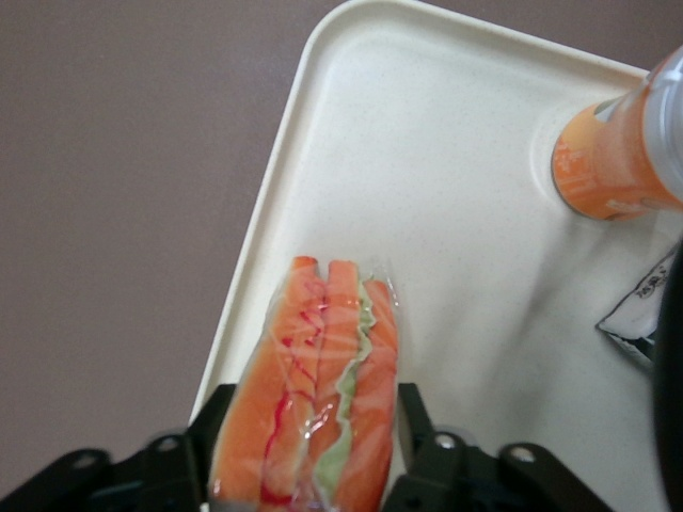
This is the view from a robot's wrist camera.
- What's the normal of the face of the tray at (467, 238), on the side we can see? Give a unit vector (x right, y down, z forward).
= [-0.08, 0.06, -0.99]
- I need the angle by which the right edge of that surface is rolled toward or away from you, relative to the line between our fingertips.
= 4 deg toward me
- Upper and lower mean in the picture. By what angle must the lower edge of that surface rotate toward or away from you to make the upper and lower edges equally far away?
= turn it 1 deg toward me
